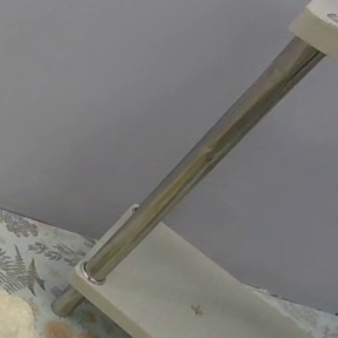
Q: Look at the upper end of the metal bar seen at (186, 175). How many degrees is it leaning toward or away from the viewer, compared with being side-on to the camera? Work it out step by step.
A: Ends: upper (311, 46); lower (88, 277)
Axis, lower to upper (right, down, forward): (0.58, -0.70, -0.40)
Result: toward by 25 deg
